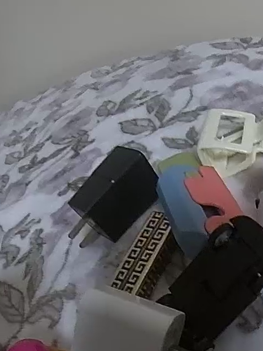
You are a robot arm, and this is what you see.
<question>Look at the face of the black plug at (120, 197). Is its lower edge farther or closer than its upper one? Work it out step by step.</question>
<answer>Normal (right, down, forward): [0.52, 0.26, -0.81]
Result: Farther.</answer>
